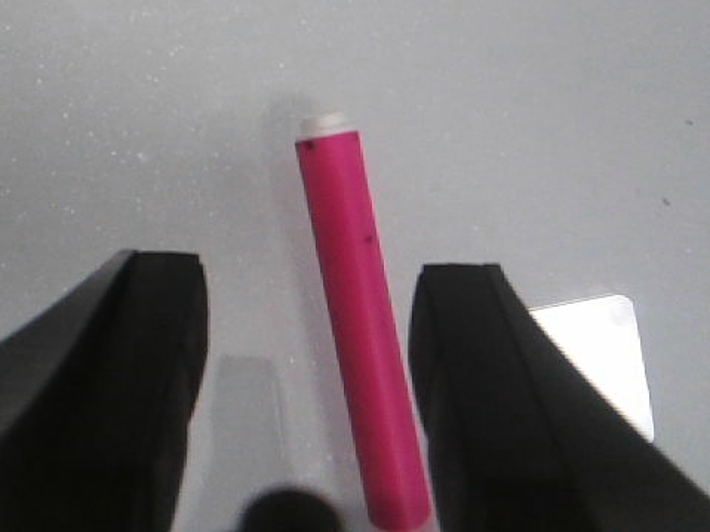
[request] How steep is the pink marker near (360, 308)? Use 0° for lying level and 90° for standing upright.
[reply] 3 degrees
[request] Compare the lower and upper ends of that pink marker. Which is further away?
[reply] The lower end
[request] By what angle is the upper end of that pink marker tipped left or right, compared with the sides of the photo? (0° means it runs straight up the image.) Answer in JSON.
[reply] {"direction": "left", "degrees": 11}
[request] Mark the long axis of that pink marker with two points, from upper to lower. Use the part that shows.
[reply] (322, 114) and (403, 531)
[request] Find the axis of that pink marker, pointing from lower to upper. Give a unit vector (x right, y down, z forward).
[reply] [-0.19, -0.96, -0.20]
